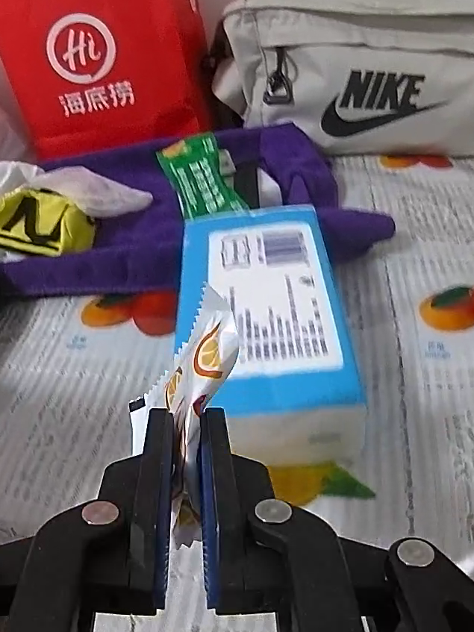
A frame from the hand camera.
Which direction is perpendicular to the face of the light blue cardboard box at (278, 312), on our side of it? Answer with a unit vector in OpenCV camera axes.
x=-0.12, y=-0.69, z=-0.71

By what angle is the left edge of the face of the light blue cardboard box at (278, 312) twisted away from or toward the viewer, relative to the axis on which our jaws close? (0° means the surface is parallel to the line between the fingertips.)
11° away

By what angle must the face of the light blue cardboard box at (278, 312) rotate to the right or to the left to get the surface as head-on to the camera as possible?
turn it 4° right

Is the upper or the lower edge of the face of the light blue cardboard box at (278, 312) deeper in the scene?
upper

